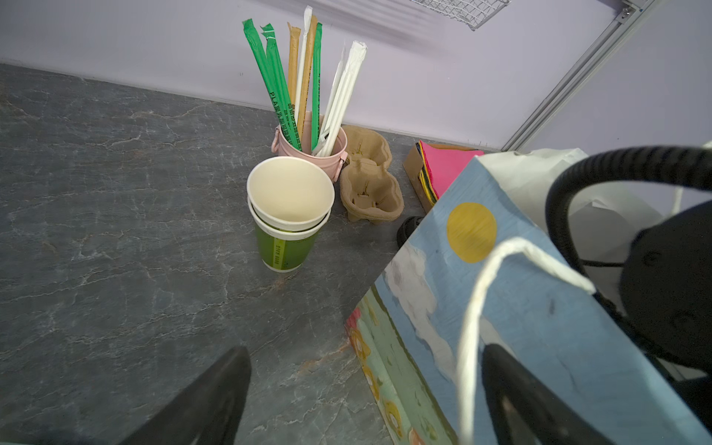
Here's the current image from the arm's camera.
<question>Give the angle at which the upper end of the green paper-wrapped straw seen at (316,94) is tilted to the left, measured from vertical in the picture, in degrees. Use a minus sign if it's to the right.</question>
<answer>-1</answer>
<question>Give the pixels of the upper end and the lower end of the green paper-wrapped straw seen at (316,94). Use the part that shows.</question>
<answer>(317,22) and (314,153)</answer>
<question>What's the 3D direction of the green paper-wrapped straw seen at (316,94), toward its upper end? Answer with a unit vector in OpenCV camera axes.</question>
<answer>[0.08, -0.93, -0.37]</answer>
